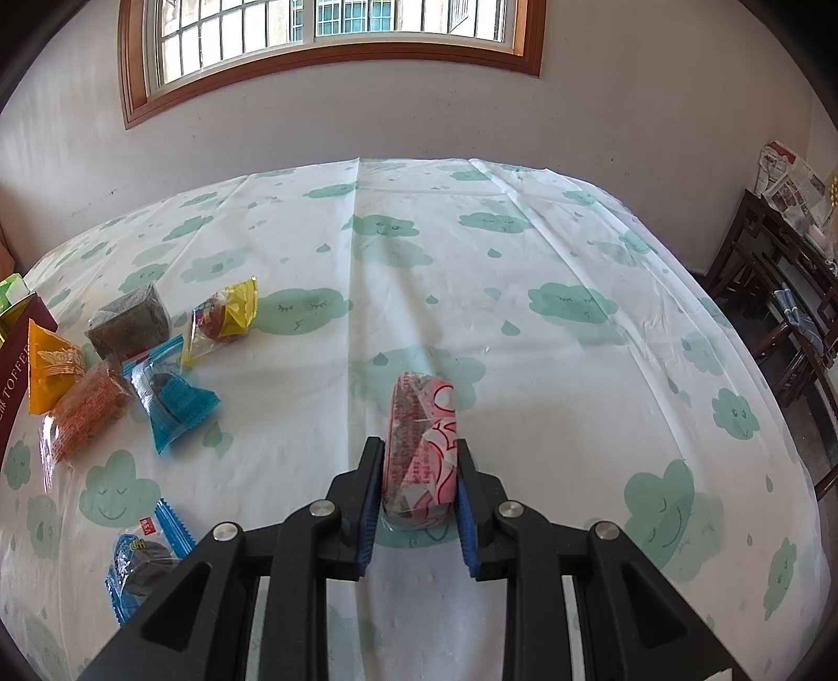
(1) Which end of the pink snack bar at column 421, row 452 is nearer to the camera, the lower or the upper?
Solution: The lower end.
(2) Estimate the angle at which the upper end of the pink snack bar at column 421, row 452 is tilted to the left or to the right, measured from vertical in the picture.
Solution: 5° to the right.
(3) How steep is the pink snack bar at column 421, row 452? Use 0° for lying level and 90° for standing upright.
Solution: 6°.
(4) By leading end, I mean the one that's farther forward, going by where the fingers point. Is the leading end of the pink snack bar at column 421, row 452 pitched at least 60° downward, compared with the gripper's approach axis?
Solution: No.
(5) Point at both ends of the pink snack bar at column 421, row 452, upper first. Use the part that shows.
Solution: column 427, row 373 and column 414, row 530
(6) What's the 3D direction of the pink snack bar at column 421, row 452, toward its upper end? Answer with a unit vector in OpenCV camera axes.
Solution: (0.08, -0.79, 0.61)
